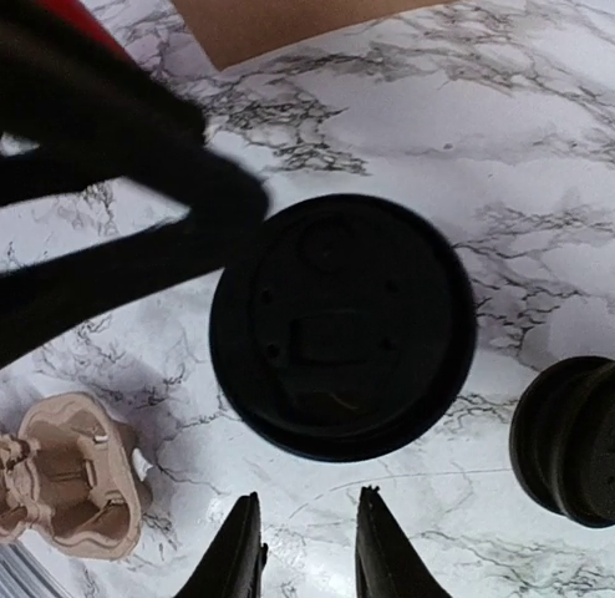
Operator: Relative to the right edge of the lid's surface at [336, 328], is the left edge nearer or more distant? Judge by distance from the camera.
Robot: More distant
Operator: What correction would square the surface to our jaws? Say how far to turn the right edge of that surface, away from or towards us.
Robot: Turn it 16 degrees away from us
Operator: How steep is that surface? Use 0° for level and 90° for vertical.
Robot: 0 degrees
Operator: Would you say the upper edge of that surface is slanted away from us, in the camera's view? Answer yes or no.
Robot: Yes
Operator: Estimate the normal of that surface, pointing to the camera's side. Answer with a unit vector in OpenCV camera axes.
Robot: [-0.26, -0.24, -0.93]
